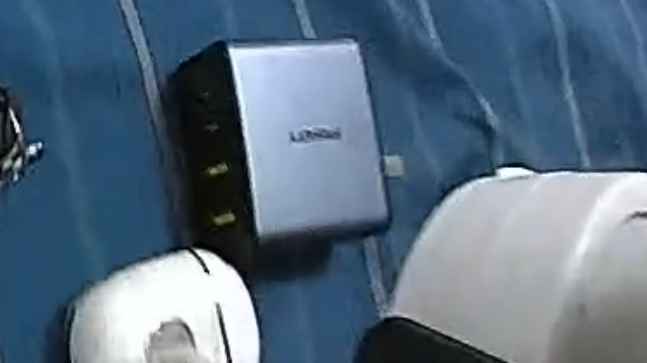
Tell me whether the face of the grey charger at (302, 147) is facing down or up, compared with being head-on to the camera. Up
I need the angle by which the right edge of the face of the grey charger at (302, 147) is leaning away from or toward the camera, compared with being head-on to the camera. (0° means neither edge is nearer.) 37 degrees away from the camera
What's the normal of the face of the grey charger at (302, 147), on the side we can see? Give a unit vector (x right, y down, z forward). [0.61, -0.18, -0.77]
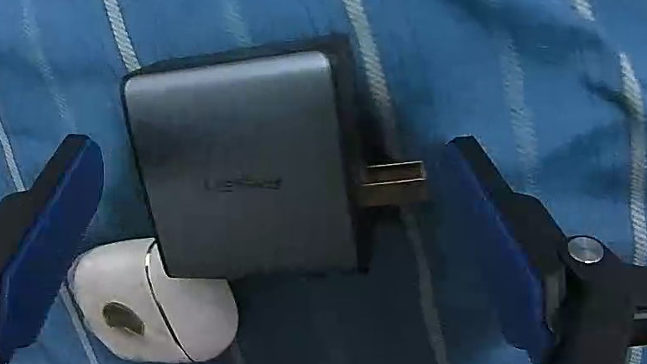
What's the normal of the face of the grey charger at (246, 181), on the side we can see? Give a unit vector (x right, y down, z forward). [-0.26, 0.36, -0.90]
